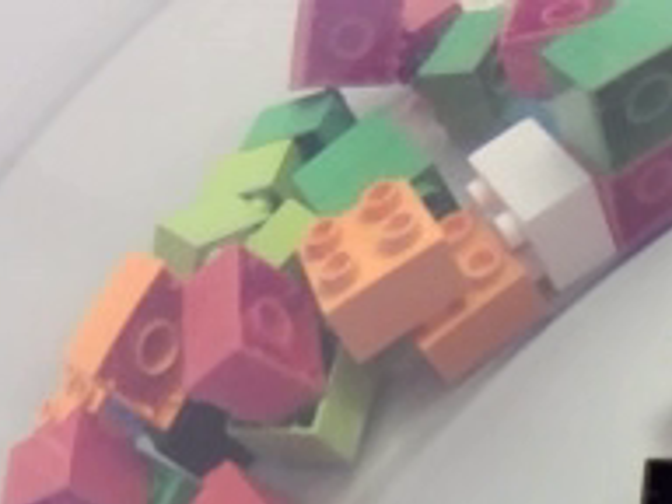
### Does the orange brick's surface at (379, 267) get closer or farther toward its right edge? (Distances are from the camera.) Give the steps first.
Normal (right, down, forward): [0.49, 0.51, -0.71]
Result: Farther.

